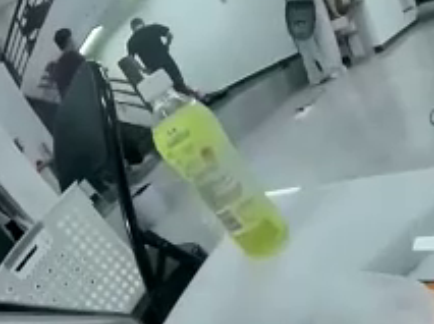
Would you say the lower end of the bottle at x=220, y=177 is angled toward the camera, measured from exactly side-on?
no

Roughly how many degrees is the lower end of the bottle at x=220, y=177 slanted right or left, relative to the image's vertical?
37 deg right

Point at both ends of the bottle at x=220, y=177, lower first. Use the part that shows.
x=278, y=250 and x=161, y=96

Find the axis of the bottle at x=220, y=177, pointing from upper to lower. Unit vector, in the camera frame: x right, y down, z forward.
[0.58, 0.79, 0.21]

